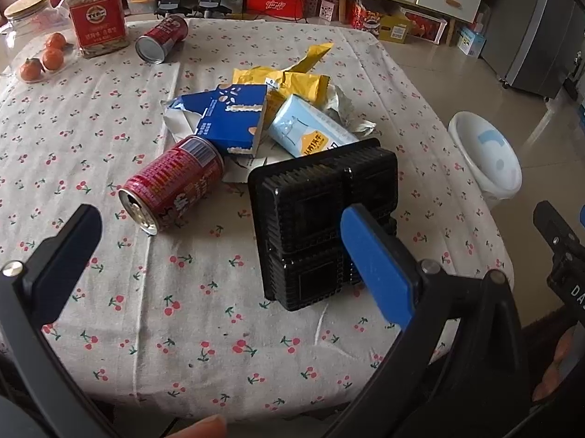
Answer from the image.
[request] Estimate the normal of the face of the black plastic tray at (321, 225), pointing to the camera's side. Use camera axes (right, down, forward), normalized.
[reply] x=0.41, y=0.31, z=-0.86
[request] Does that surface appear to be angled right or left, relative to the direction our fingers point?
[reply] right
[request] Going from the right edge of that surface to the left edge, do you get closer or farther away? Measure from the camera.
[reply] closer
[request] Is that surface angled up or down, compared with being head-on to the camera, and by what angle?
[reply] down by 22°
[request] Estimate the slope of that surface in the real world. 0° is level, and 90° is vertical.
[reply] 45°
